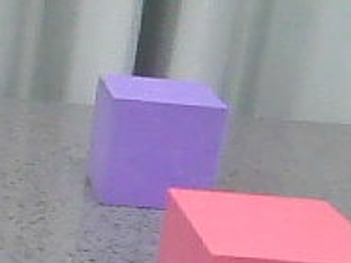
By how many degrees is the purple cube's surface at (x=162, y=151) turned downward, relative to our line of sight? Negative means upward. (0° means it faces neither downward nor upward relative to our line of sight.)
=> 19
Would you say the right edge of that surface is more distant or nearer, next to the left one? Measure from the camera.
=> more distant
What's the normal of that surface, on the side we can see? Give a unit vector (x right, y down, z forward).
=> x=0.21, y=0.29, z=-0.93
